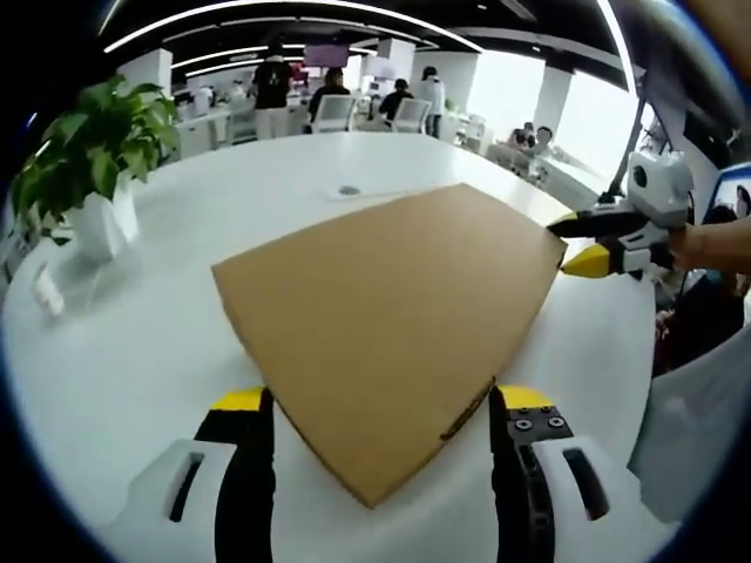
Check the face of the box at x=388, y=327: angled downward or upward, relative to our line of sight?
Upward.
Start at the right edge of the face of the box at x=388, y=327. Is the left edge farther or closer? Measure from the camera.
Closer.
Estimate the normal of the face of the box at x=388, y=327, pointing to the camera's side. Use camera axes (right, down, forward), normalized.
(0.12, -0.68, -0.72)
